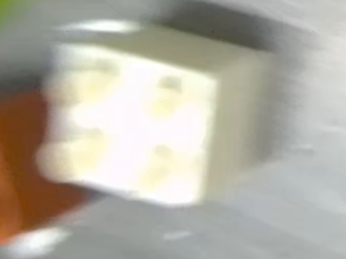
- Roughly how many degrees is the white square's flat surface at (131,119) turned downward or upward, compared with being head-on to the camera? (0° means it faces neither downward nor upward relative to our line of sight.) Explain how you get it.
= Normal (right, down, forward): (-0.62, 0.23, -0.75)
Result: Down by 16°
